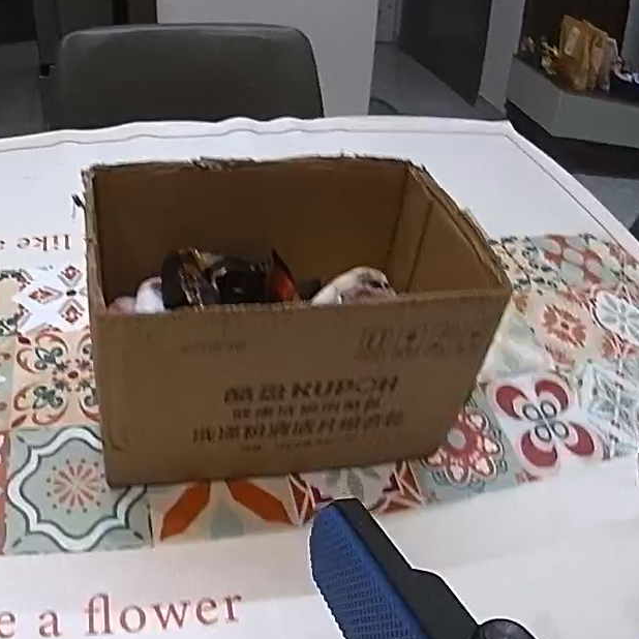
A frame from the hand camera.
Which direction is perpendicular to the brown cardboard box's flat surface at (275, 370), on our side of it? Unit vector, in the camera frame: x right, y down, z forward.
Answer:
(0.26, 0.68, -0.68)
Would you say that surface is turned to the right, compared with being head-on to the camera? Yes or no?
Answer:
Yes.
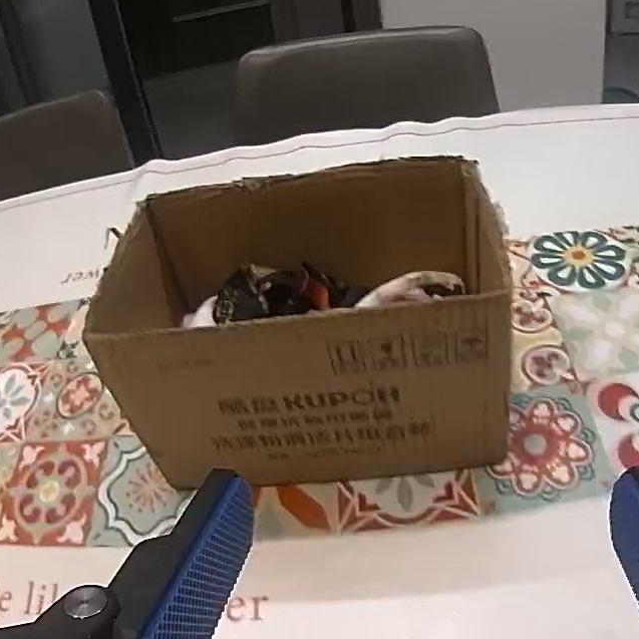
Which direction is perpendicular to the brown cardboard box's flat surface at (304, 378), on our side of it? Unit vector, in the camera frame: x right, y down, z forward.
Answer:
(-0.05, 0.69, -0.73)
